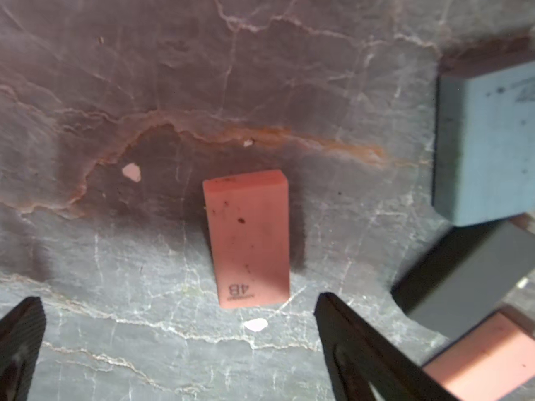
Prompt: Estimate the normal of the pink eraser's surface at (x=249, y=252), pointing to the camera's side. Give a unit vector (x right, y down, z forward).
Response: (0.27, 0.51, -0.82)

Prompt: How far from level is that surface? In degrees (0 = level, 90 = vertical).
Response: 0 deg

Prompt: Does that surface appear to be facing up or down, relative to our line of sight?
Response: down

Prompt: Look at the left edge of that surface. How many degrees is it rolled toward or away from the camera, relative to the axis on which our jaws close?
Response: 0 deg

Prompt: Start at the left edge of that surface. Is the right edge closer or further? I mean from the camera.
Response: further

